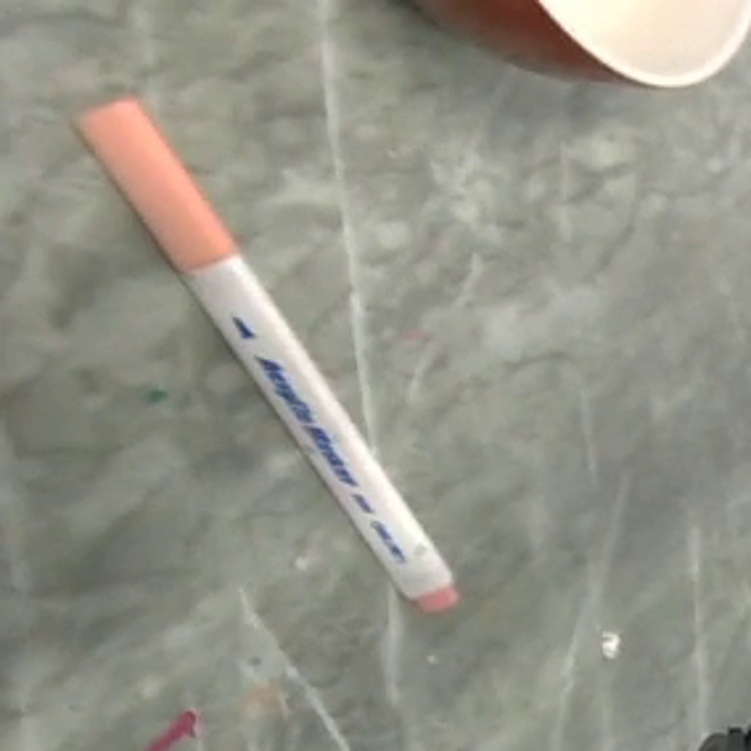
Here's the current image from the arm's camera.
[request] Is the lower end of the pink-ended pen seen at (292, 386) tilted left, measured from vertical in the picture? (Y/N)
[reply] N
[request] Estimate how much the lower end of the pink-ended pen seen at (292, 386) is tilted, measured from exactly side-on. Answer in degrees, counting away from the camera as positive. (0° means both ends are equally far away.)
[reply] 15
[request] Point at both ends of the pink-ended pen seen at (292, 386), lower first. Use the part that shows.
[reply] (445, 610) and (100, 107)
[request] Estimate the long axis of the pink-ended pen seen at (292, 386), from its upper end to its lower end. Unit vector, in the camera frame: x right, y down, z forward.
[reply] x=0.47, y=0.84, z=0.26
